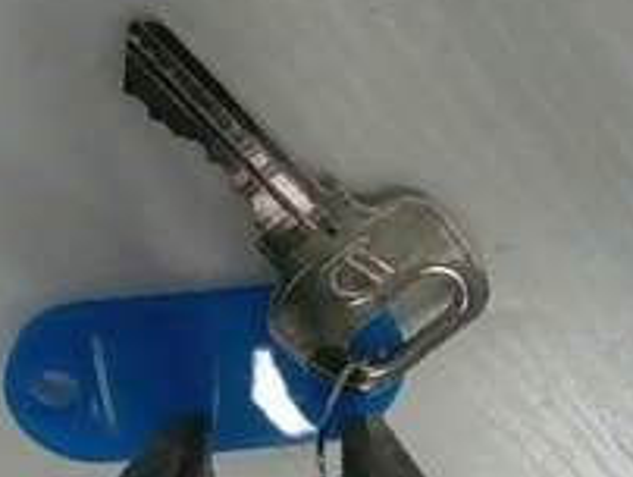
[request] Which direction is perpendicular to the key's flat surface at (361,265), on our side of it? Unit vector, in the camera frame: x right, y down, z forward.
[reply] (0.13, 0.42, -0.90)
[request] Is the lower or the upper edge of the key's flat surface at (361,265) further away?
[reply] the lower edge
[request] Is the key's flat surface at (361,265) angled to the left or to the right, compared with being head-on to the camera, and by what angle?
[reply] 10 deg to the right
